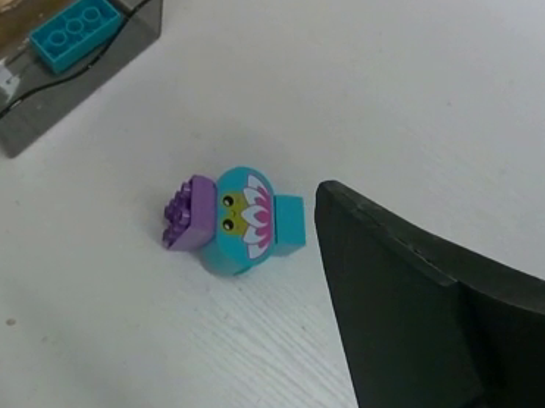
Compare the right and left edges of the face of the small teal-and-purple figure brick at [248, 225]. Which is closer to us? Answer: left
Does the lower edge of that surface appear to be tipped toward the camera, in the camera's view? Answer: yes
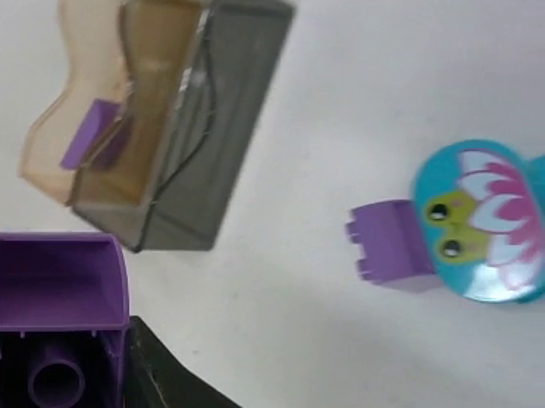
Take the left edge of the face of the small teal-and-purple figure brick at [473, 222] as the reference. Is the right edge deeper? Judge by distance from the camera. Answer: no
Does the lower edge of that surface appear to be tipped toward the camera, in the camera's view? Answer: yes
